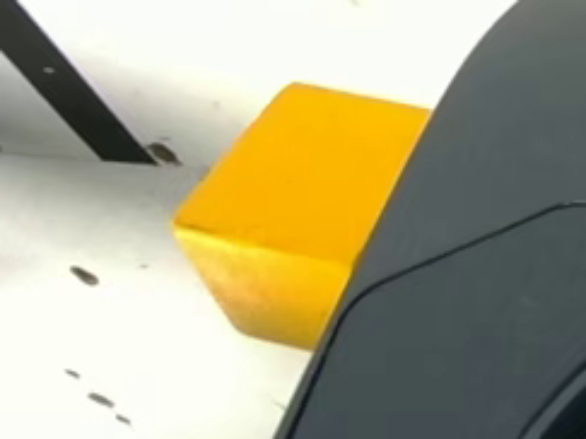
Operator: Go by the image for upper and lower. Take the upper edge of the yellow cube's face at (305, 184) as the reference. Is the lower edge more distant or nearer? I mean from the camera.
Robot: Nearer
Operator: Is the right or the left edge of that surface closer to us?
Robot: The right edge
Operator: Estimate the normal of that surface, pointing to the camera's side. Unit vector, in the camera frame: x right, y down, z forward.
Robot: (-0.28, -0.59, -0.76)
